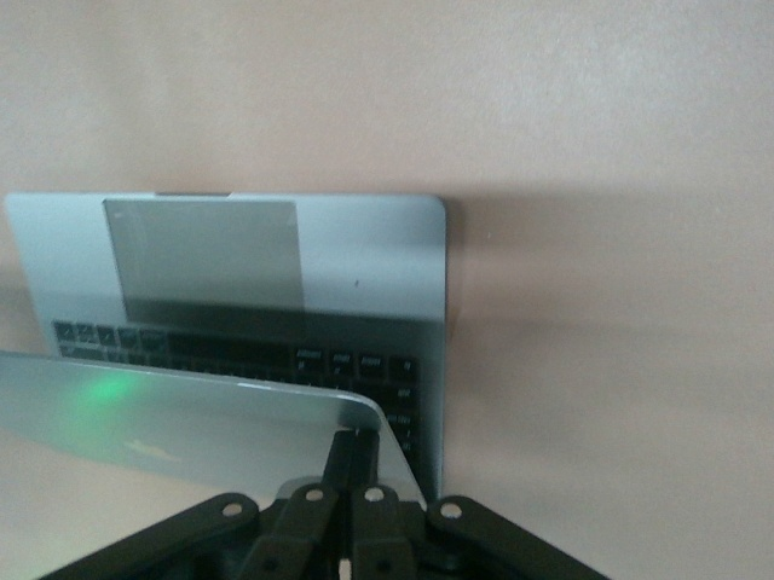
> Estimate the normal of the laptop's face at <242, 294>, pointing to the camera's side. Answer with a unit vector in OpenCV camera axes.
[-0.29, 0.29, -0.91]
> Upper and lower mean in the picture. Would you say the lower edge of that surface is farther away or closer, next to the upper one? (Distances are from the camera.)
farther away
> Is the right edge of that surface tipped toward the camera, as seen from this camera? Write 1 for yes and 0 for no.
1
